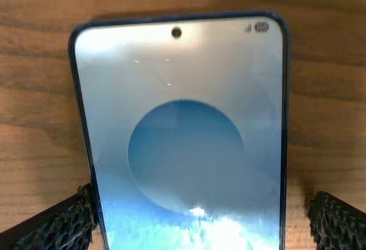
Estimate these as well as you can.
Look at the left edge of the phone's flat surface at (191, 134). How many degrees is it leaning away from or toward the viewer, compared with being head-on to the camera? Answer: away by 2°
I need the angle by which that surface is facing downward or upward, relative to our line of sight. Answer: down by 14°
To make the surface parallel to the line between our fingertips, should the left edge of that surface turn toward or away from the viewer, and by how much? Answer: turn it away from the viewer by 2°
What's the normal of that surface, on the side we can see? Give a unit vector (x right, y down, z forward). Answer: (-0.07, 0.20, -0.98)
